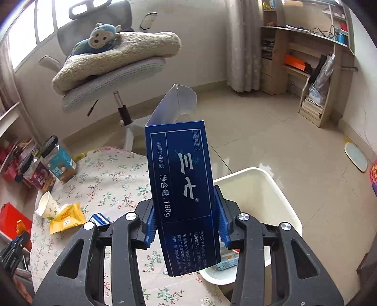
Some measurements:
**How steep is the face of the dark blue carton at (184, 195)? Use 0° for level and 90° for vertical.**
41°.

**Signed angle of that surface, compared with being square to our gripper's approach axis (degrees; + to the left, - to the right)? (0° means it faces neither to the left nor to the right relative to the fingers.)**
-7

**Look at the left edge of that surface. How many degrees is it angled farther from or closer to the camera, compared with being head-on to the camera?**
Closer to the camera by 5°.

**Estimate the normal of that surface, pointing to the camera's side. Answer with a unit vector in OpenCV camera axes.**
[0.12, -0.13, -0.98]

